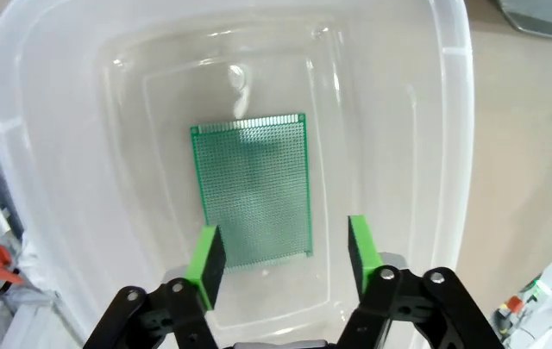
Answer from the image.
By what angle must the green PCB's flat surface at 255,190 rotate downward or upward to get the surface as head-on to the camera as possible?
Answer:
Turn it 24 degrees up.
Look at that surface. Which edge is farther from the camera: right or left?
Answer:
Right.
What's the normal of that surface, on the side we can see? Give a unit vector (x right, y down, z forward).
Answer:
x=0.24, y=0.35, z=-0.91
